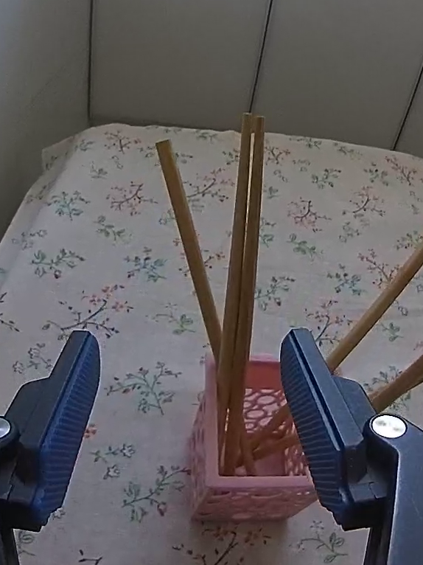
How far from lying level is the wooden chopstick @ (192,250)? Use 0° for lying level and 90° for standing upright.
52°
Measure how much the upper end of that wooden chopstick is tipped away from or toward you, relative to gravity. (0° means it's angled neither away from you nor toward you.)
29° away from me
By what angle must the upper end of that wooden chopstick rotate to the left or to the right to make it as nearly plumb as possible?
Turn it 28° to the right
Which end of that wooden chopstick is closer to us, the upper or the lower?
The upper end
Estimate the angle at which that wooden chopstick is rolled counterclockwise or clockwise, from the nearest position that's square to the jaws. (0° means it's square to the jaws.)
15° counterclockwise
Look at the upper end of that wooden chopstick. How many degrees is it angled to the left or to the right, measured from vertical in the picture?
15° to the left
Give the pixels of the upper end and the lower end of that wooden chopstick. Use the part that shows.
(162,140) and (222,360)
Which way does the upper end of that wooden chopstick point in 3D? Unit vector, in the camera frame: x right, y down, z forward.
[-0.24, -0.92, -0.30]
